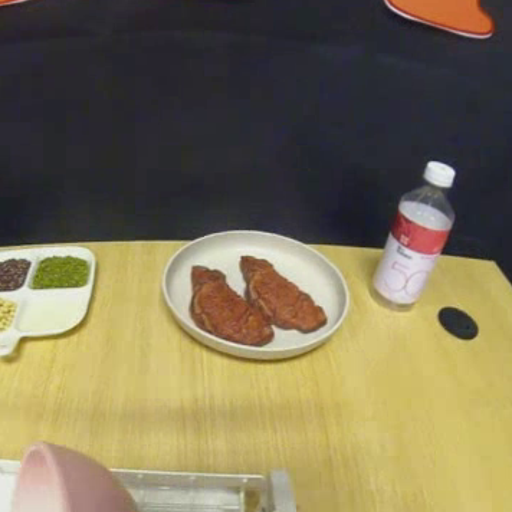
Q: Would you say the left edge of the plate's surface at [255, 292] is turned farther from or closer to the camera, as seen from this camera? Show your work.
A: Normal (right, down, forward): x=0.10, y=-0.80, z=-0.59
Result: Closer to the camera.
